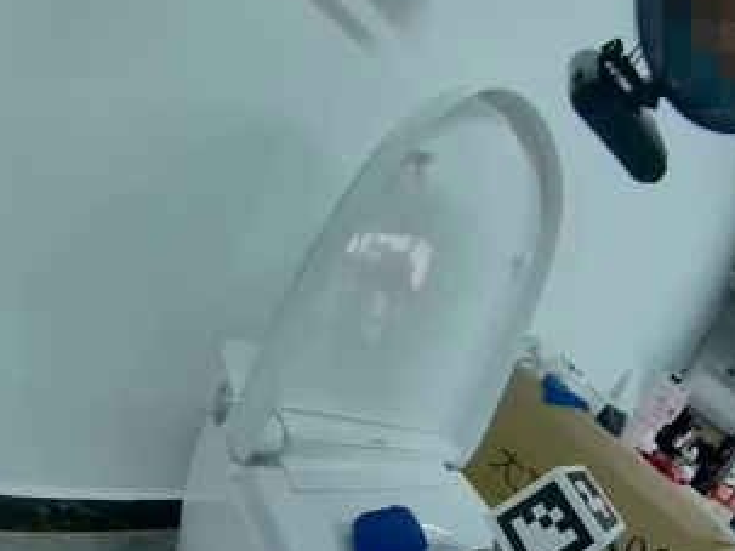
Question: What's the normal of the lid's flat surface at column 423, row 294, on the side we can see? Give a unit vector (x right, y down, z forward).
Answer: x=0.52, y=0.22, z=-0.83

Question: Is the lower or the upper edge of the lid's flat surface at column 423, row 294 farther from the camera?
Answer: the lower edge

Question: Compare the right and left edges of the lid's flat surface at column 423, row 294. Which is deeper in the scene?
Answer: the right edge

